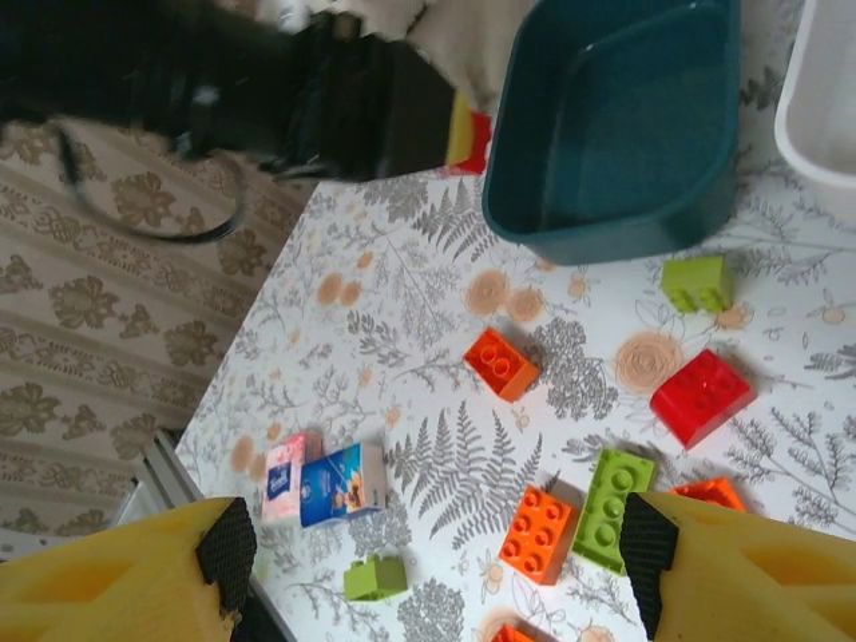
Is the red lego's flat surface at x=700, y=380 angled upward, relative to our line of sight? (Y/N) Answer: Y
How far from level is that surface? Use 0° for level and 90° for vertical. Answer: 2 deg
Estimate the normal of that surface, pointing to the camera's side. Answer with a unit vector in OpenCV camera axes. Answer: (-0.61, -0.35, -0.71)
